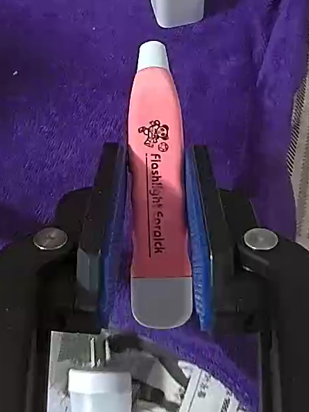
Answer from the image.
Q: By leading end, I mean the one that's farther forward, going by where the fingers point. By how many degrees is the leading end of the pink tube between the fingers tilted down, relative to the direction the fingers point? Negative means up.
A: -43
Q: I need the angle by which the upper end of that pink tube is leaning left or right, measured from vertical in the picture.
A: Left by 2 deg.
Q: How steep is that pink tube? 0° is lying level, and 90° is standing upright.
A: 4 deg.
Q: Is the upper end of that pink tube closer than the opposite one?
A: No.
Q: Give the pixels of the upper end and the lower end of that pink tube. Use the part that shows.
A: (152, 41) and (163, 328)
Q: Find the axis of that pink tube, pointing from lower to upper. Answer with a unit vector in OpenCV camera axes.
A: (-0.03, -0.98, 0.20)
